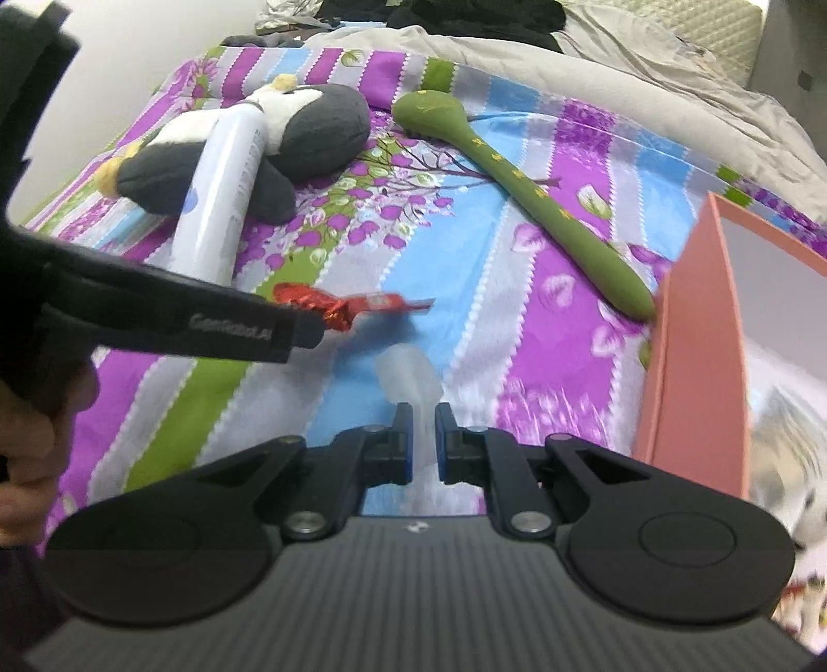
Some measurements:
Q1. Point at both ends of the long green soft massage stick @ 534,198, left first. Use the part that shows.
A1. 405,90 and 648,323

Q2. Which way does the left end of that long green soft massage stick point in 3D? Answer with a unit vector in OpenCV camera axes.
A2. (-0.42, -0.76, 0.50)

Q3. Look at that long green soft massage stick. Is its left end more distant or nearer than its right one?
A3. More distant.

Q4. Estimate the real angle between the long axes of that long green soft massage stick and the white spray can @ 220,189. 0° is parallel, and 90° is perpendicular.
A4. 33°.

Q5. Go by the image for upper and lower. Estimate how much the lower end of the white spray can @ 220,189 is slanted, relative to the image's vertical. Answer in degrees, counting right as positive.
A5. -17

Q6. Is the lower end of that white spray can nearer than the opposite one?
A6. Yes.

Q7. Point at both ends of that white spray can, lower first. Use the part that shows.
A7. 197,280 and 252,101

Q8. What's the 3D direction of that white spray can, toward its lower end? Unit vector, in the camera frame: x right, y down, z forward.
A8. (-0.03, 0.97, -0.22)

